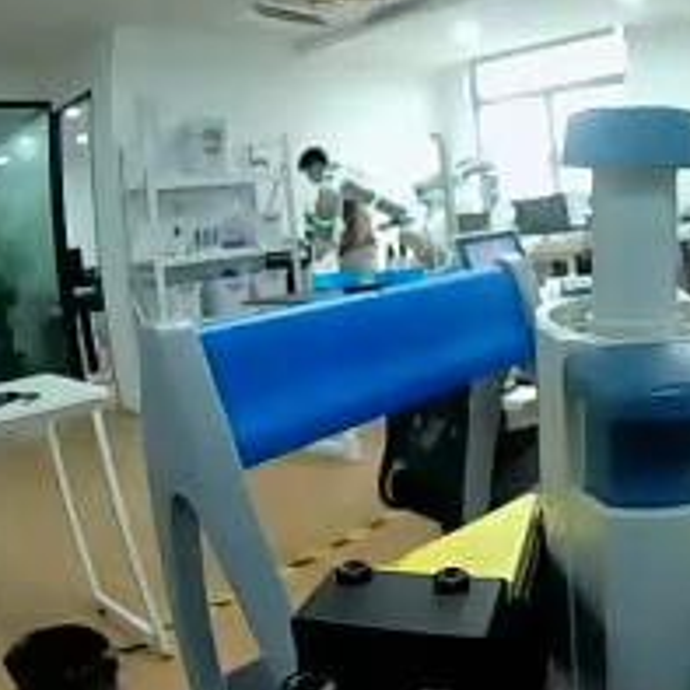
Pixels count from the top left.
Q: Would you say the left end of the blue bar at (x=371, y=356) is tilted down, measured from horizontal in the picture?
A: Yep
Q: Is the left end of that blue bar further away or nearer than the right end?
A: Nearer
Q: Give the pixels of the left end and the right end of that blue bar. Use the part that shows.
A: (x=218, y=399) and (x=526, y=310)
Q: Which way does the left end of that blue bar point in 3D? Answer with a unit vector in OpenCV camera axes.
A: [-0.73, 0.20, -0.66]
